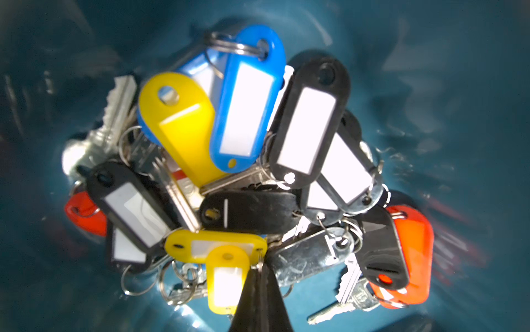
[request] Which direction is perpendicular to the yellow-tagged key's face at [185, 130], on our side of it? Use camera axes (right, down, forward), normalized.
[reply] [0.28, 0.50, -0.82]
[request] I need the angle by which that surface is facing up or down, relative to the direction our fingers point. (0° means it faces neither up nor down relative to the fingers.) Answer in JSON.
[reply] {"direction": "down", "degrees": 6}
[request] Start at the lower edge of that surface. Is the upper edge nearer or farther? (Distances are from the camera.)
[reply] Nearer.
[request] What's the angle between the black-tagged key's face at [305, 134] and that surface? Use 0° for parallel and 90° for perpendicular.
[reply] 23°.
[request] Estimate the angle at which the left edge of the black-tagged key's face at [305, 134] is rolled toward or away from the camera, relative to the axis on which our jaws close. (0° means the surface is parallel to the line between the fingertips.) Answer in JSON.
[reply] {"direction": "away", "degrees": 1}
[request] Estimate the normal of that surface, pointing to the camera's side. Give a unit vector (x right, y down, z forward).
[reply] [-0.01, 0.27, -0.96]
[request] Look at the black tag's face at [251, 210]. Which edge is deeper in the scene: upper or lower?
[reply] Lower.
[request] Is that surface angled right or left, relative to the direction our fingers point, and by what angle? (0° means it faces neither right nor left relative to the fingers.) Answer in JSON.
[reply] {"direction": "right", "degrees": 9}
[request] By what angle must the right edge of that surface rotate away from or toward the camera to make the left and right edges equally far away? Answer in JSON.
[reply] {"turn": "toward", "degrees": 6}
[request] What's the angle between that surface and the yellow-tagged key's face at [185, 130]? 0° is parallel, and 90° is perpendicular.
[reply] 15°.
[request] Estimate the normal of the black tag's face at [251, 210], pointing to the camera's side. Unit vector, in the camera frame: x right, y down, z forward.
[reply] [0.16, 0.29, -0.94]
